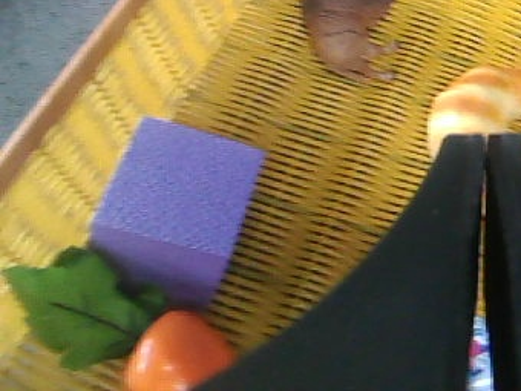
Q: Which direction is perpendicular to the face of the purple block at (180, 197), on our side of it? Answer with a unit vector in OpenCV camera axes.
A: (0.20, -0.49, -0.85)
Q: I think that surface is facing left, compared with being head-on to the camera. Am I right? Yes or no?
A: no
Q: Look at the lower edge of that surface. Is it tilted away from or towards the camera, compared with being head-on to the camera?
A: towards the camera
